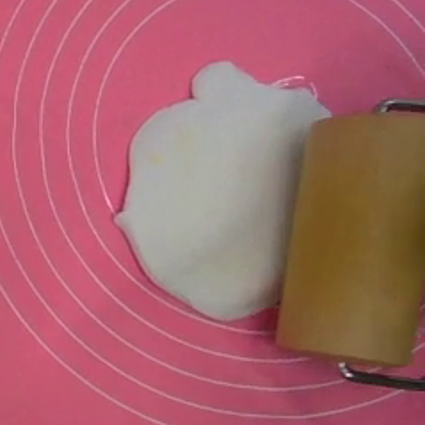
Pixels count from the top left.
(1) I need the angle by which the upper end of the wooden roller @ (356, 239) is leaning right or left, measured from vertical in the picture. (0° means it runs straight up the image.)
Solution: right by 6°
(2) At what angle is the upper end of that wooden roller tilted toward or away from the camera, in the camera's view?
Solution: away by 1°
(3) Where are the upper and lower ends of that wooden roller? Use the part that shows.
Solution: (368, 112) and (344, 363)
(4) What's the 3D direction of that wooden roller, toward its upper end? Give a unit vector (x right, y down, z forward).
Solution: (0.05, -1.00, 0.04)
